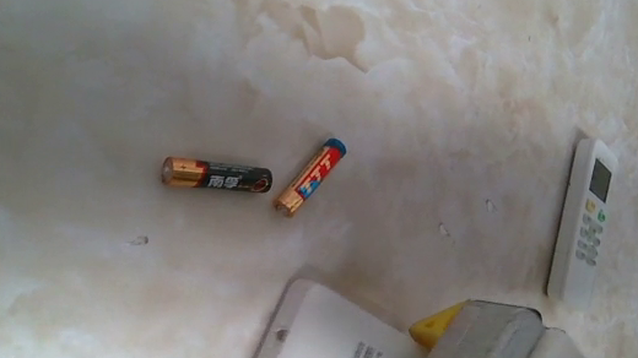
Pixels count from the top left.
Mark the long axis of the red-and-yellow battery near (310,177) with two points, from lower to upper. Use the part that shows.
(281,213) and (340,141)
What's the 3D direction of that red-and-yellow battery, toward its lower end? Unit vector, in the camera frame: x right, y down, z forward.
x=-0.56, y=0.68, z=-0.47
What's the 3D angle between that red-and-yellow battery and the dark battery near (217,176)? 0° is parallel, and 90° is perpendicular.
49°.
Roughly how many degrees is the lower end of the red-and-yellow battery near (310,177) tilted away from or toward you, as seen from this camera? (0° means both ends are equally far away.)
Toward by 28°.
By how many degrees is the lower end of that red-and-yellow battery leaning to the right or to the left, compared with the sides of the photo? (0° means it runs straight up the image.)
Left by 40°.
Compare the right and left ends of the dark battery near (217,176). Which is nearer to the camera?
Left.
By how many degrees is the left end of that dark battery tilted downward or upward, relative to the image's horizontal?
Up by 6°.
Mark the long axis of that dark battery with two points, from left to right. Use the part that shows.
(162,170) and (271,182)
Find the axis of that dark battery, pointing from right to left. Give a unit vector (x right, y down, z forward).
x=-0.76, y=-0.10, z=-0.64
